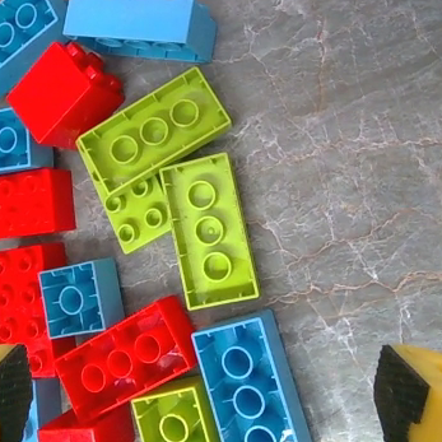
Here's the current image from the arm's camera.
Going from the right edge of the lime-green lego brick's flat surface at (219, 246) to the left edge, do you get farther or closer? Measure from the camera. farther
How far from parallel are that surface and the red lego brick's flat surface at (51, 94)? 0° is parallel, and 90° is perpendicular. 5°
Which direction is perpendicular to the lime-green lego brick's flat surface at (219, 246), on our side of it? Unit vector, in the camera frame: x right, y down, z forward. x=-0.23, y=0.01, z=-0.97
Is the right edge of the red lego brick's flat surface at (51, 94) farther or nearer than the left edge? nearer
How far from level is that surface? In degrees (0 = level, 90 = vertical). 0°
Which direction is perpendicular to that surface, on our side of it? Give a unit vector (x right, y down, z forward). x=-0.31, y=0.02, z=-0.95
